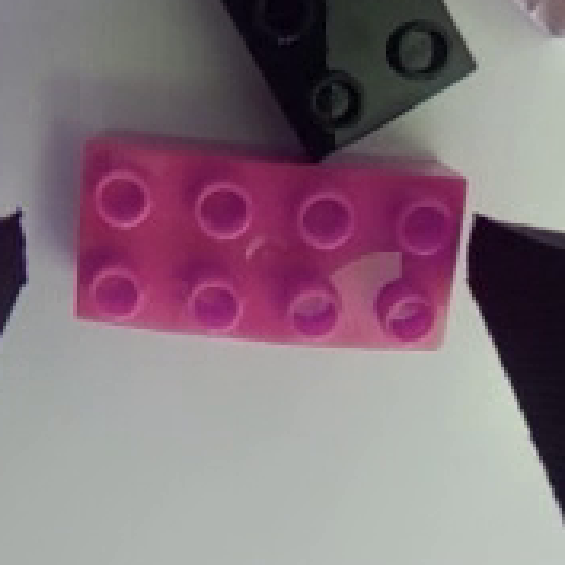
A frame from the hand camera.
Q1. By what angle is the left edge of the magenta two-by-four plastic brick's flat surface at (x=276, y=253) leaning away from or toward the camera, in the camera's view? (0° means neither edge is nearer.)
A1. 3 degrees toward the camera

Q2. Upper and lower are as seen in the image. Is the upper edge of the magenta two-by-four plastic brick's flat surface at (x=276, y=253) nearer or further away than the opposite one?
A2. Nearer

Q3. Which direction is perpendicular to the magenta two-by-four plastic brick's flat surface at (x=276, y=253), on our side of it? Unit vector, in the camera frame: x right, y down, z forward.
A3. (0.06, 0.23, -0.97)

